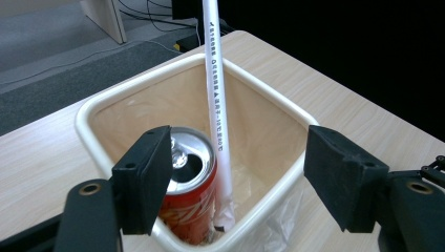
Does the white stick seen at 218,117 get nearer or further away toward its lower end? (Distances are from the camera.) Nearer.
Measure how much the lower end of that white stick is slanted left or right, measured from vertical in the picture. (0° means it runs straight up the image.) Right by 5 degrees.
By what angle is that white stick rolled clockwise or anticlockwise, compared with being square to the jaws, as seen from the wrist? Anticlockwise by 6 degrees.
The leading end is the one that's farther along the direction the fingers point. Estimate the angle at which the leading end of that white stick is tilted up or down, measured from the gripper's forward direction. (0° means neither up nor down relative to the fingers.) Up by 56 degrees.
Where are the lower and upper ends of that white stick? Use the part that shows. 228,231 and 208,0
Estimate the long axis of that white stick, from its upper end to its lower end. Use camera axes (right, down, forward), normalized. x=0.08, y=0.96, z=-0.28
